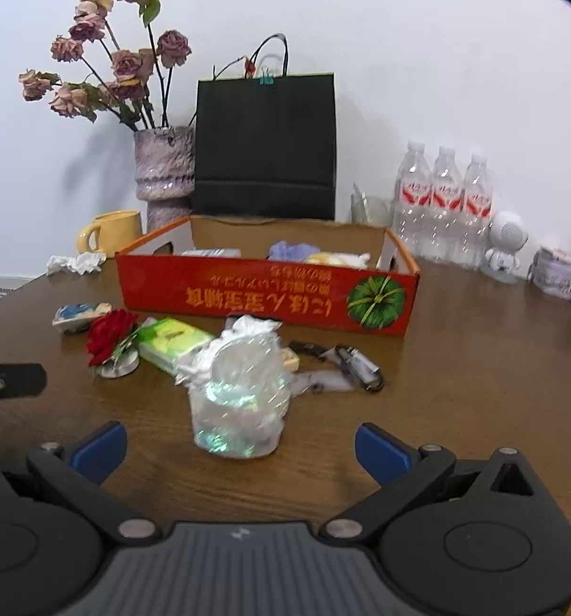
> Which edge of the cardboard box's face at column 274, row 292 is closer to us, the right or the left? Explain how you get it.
Normal (right, down, forward): x=-0.14, y=0.45, z=-0.88
Result: The right edge.
